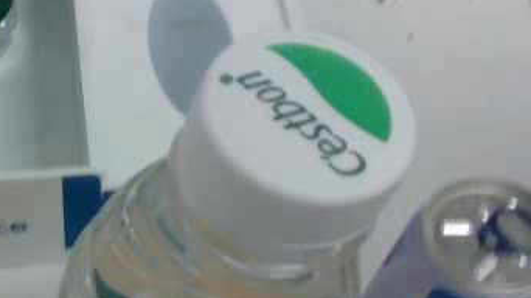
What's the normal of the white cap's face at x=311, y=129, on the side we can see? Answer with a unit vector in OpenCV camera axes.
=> x=0.19, y=-0.65, z=-0.73
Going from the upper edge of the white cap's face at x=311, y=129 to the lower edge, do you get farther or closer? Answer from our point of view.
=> closer
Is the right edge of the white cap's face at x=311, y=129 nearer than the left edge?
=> no
